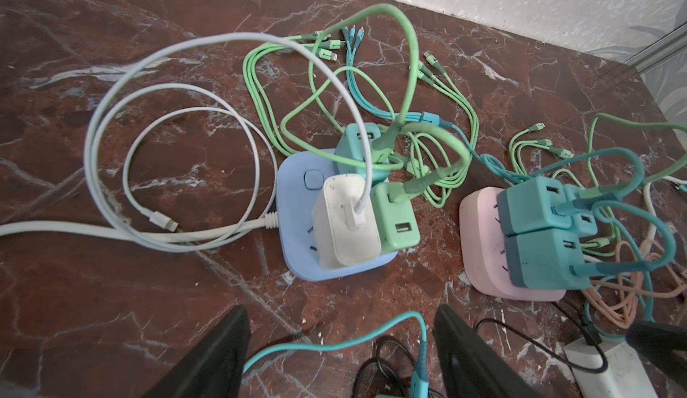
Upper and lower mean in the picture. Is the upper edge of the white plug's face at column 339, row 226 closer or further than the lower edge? Further
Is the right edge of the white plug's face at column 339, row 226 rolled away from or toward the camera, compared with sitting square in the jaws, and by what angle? 13 degrees away from the camera
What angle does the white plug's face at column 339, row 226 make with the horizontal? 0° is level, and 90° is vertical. 3 degrees
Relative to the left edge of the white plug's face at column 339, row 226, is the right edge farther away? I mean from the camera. Yes
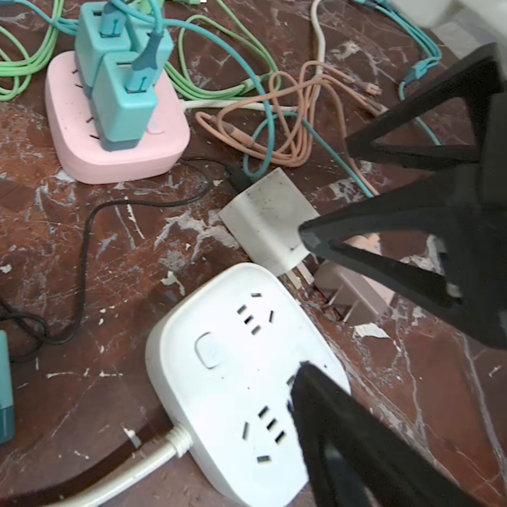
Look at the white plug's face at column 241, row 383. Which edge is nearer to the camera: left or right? The left edge
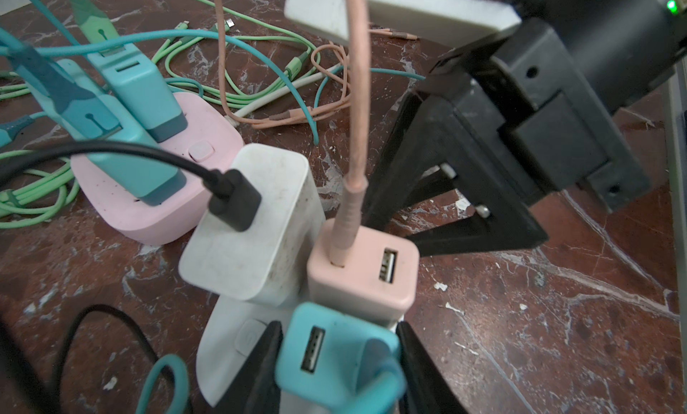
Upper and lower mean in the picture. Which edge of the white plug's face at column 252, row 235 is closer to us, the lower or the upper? The lower edge
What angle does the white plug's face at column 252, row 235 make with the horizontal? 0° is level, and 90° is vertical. 4 degrees
